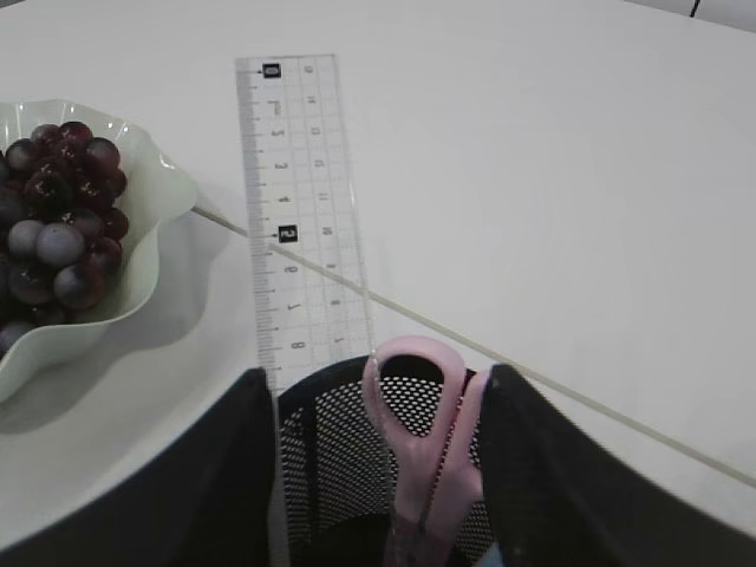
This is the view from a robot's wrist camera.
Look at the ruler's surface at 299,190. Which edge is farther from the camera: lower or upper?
Upper
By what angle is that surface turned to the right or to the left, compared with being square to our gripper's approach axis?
Right by 7°
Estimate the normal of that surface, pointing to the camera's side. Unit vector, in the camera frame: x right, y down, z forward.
[0.11, -0.23, -0.97]
